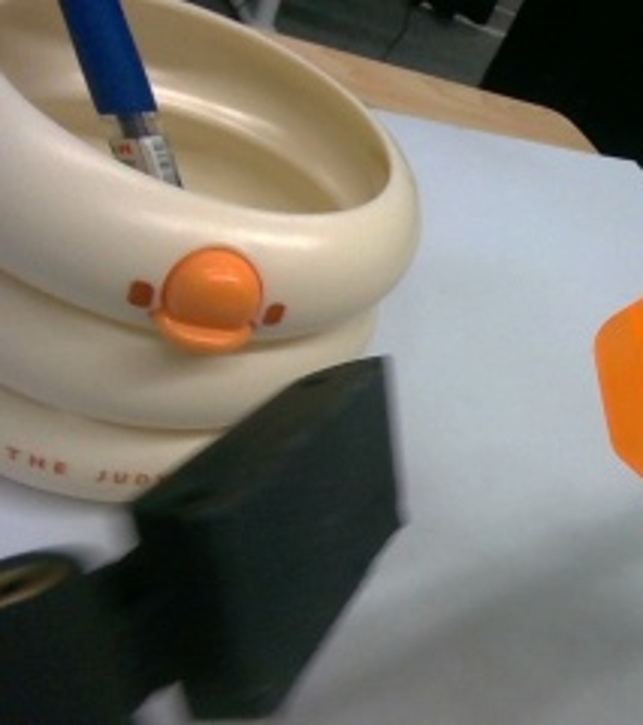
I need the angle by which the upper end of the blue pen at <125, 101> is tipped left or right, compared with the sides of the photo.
Left by 21 degrees
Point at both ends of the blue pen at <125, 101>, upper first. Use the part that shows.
<86, 1> and <158, 189>
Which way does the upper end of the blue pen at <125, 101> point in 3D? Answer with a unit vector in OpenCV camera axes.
x=-0.24, y=-0.89, z=-0.39
